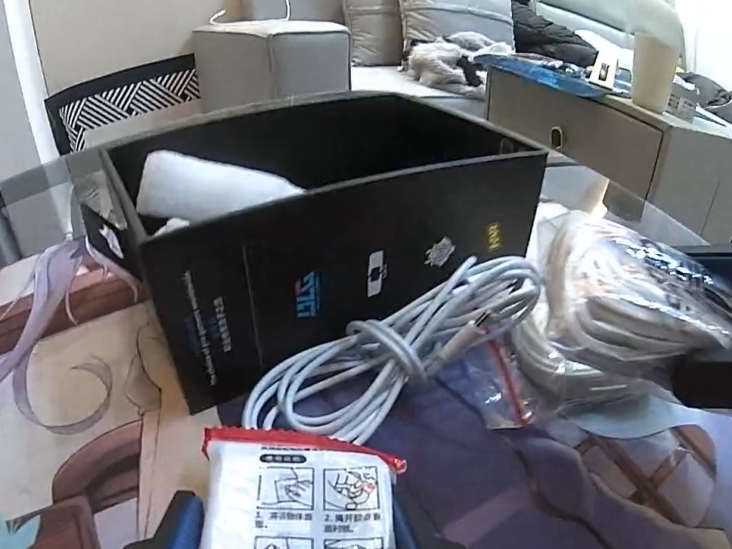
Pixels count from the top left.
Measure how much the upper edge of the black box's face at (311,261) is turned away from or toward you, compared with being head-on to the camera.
Toward by 30°

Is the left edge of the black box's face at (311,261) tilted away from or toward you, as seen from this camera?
Toward

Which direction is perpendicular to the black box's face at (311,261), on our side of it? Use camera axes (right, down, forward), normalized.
[0.55, 0.46, -0.69]

